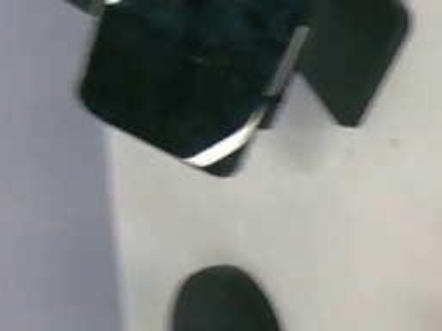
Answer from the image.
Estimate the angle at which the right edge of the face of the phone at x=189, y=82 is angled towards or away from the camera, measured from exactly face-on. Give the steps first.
Normal (right, down, forward): x=-0.25, y=0.45, z=-0.86
Result: 17° towards

